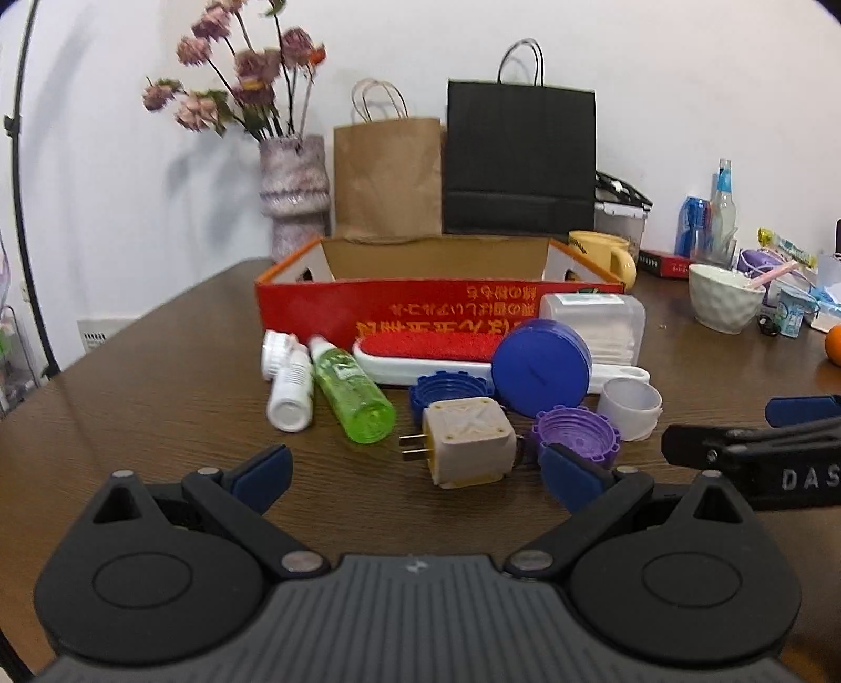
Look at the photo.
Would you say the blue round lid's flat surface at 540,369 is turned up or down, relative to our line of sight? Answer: down
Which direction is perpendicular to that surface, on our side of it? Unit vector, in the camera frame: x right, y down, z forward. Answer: [-0.27, 0.37, -0.89]
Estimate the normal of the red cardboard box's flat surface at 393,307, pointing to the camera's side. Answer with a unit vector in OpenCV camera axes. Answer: [0.00, 0.44, -0.90]
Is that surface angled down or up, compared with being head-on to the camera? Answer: down
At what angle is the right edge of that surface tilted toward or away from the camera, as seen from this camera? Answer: 4 degrees toward
